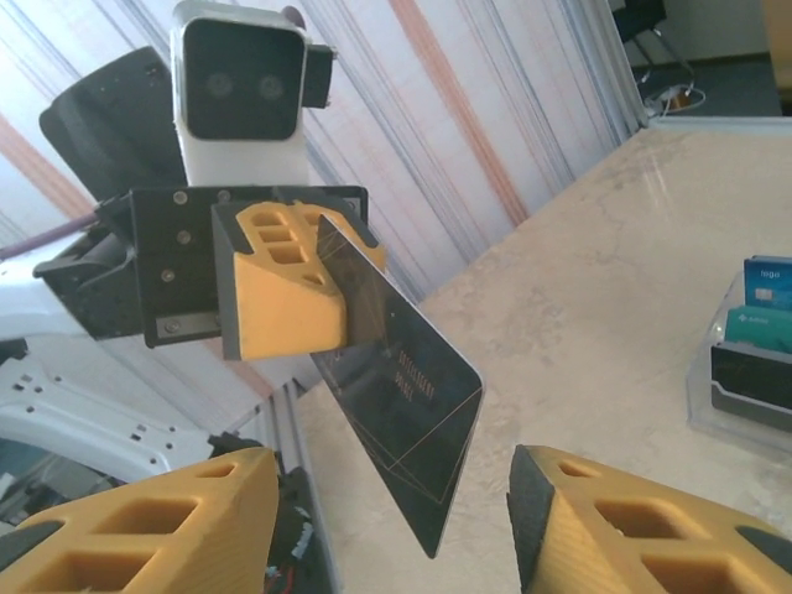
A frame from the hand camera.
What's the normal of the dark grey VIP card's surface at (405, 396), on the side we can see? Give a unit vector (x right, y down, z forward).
(-0.87, 0.11, -0.47)
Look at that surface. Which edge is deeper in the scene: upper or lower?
The lower edge.
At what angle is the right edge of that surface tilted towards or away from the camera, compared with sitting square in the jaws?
Towards the camera by 60 deg.
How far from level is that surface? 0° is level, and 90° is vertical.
53 deg.
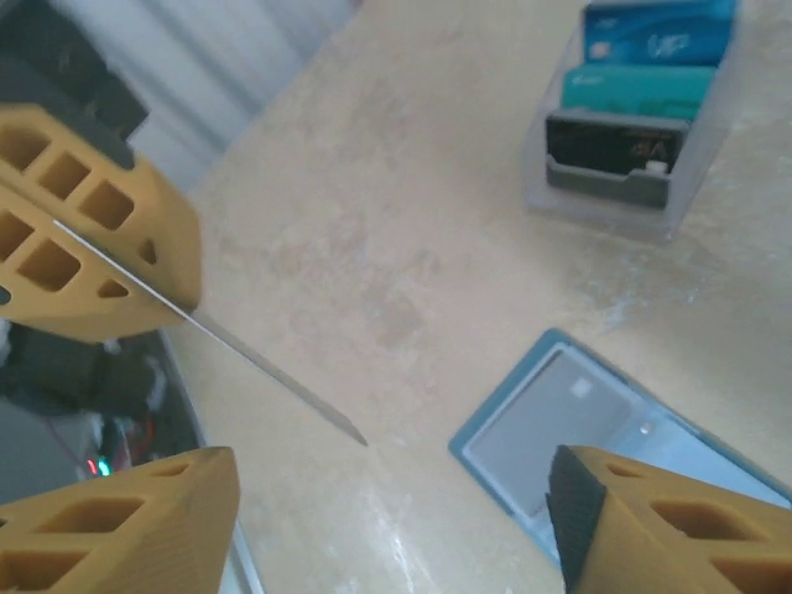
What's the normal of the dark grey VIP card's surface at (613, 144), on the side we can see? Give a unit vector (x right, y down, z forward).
(-0.69, 0.44, -0.58)
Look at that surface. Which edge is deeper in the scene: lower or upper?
The lower edge.
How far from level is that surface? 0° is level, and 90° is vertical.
54 deg.
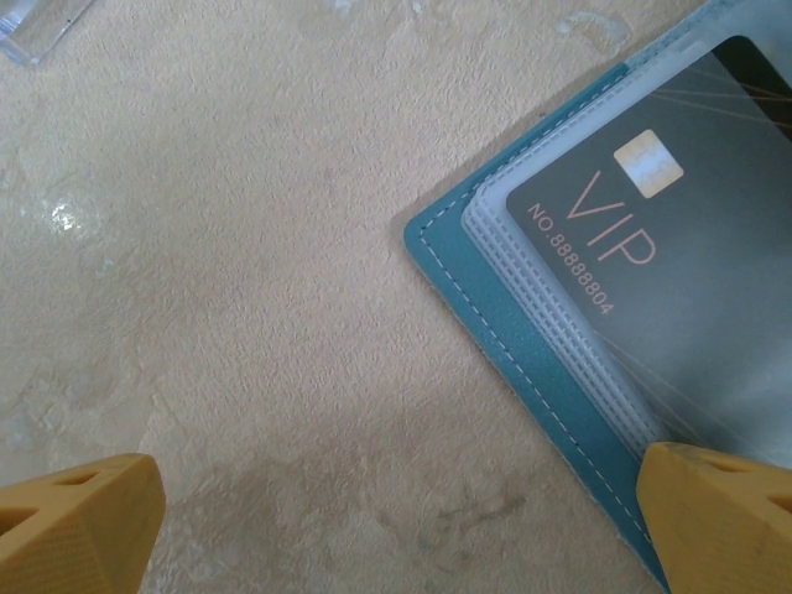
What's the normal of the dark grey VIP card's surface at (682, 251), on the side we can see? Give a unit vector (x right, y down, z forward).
(-0.15, -0.04, -0.99)
